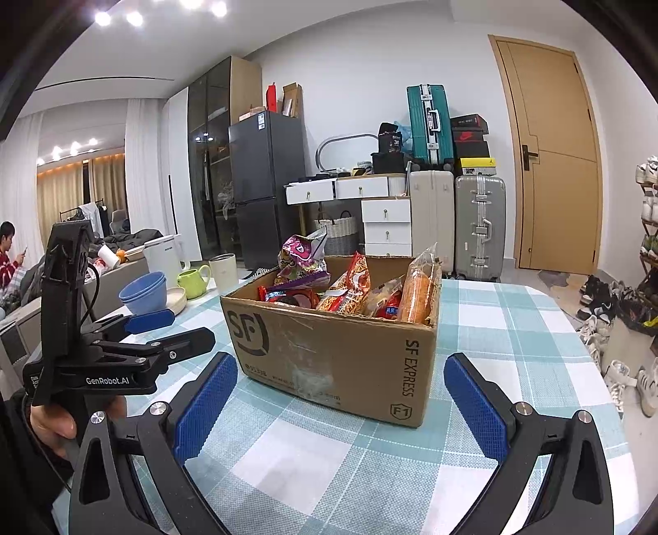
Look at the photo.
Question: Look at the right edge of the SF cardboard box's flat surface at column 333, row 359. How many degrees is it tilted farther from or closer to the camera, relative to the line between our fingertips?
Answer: 25 degrees closer.

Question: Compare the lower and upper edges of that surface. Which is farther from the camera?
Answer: Lower.

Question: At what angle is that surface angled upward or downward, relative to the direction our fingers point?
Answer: 9 degrees down.

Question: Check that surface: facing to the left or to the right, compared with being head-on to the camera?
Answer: Left.

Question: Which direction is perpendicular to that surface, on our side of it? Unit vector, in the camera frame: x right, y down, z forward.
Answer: (-0.47, 0.30, -0.83)

